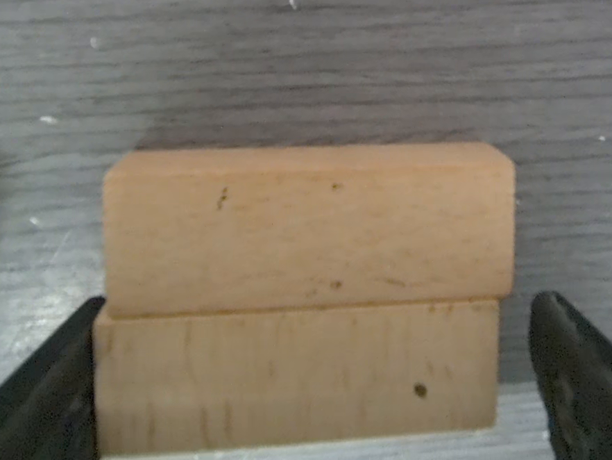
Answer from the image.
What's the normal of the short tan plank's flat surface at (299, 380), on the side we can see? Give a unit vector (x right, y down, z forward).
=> (0.02, 0.37, -0.93)
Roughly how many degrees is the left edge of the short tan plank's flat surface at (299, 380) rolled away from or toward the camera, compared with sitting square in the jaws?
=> Toward the camera by 5 deg.
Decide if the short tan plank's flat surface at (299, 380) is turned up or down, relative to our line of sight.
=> Down.
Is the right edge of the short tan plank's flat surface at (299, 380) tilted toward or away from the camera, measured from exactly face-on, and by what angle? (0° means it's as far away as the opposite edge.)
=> Away from the camera by 1 deg.
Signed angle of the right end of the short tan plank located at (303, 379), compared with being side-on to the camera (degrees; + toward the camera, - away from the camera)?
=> -1
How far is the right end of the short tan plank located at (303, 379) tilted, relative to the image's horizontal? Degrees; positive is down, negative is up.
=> -3
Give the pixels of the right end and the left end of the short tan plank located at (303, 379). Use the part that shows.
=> (508, 367) and (81, 391)
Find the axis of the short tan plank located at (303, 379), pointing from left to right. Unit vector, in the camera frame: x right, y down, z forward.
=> (1.00, -0.01, 0.02)
